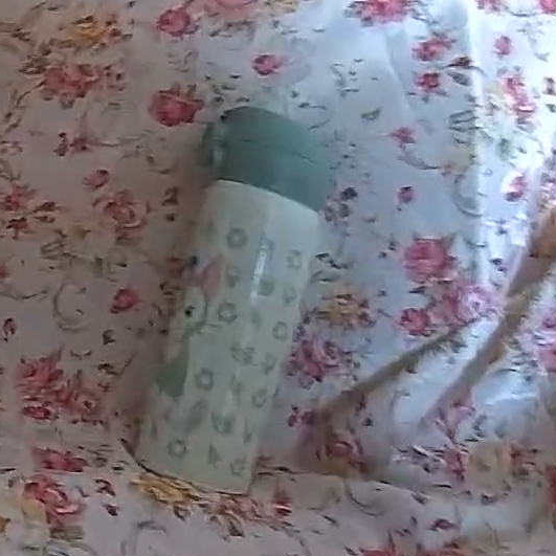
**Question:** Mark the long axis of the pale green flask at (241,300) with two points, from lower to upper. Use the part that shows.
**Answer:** (182,483) and (284,114)

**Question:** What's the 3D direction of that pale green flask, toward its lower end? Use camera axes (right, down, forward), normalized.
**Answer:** [-0.30, 0.95, -0.08]

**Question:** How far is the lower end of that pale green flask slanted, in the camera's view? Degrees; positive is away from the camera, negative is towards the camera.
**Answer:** -2

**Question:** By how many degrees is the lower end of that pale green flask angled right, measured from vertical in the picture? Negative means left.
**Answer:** -15

